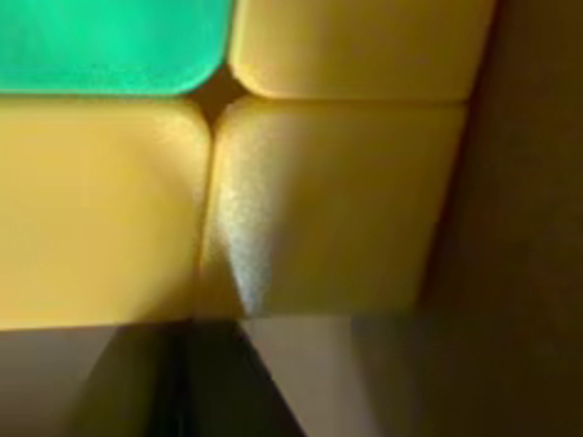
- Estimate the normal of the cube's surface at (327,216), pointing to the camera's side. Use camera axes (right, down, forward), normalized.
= x=0.35, y=0.50, z=-0.79
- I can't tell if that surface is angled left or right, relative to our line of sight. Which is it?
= right
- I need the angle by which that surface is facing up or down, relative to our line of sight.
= 33 degrees down
